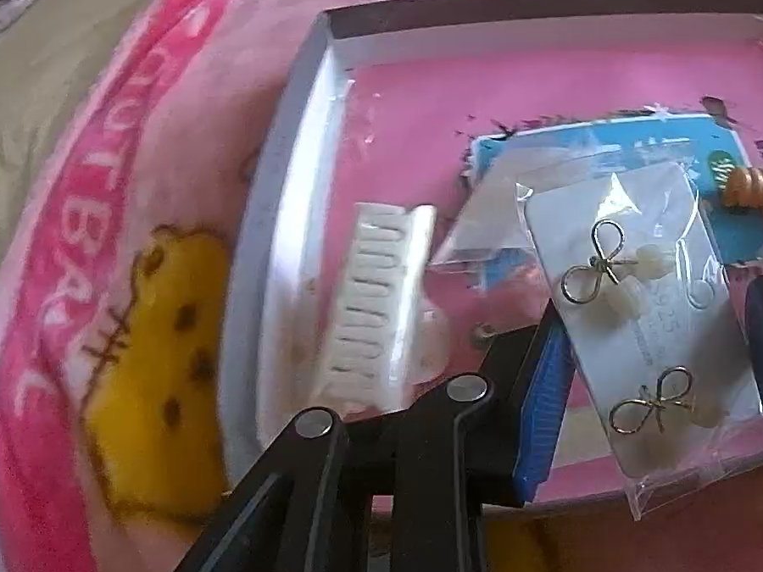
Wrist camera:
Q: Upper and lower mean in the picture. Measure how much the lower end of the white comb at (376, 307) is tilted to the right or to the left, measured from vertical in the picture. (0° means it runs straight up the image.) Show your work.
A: Ends: lower (356, 420); upper (403, 196)
Result: to the left by 12°
